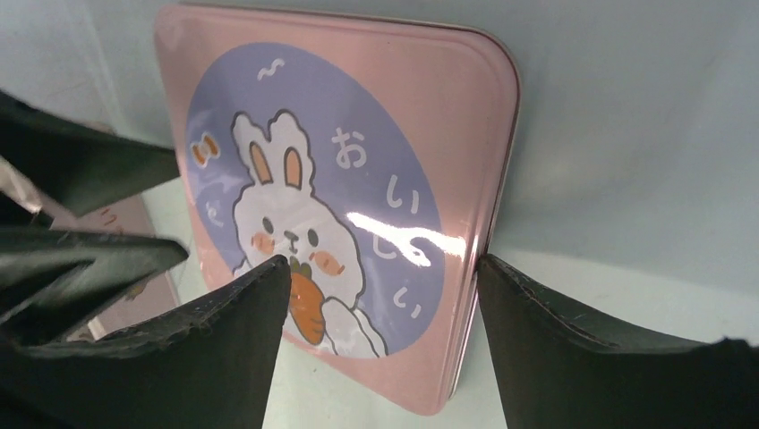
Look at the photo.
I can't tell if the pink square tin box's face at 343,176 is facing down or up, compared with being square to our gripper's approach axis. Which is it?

Up

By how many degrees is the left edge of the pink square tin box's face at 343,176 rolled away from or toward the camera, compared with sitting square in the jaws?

Away by 30 degrees

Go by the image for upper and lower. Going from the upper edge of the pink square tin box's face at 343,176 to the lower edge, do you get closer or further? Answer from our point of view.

Further

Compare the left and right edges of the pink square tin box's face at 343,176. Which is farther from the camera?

Left

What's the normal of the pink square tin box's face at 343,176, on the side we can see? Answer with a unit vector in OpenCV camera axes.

x=-0.51, y=0.38, z=-0.77

